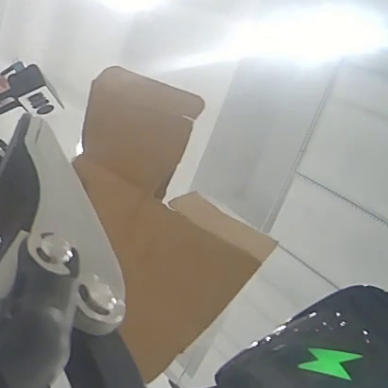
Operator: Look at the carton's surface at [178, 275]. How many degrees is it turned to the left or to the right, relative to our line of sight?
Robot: Left by 12°
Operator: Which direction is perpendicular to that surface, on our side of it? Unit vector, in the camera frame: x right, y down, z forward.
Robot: (-0.19, -0.21, -0.96)
